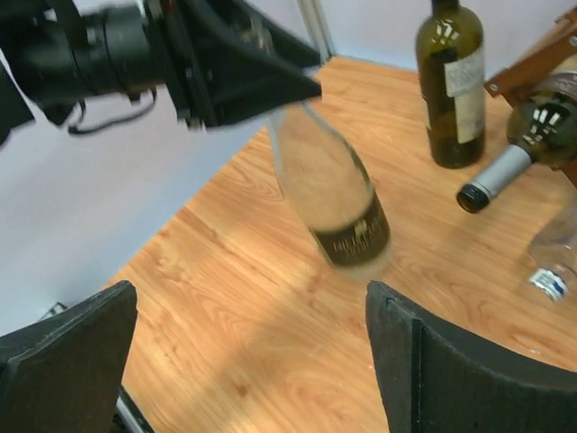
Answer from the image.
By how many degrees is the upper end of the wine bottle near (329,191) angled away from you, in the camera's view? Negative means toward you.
-37
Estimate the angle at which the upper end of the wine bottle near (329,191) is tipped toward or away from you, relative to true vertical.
10 deg away
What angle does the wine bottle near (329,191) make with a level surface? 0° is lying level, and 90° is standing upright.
79 deg
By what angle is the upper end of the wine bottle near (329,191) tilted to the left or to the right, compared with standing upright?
5 deg left
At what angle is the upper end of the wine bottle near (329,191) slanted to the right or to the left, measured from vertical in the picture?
29 deg left
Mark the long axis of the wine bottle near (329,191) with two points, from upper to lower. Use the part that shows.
(282,105) and (376,276)
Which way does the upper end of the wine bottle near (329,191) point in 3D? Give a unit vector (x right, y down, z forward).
x=-0.45, y=-0.68, z=-0.58
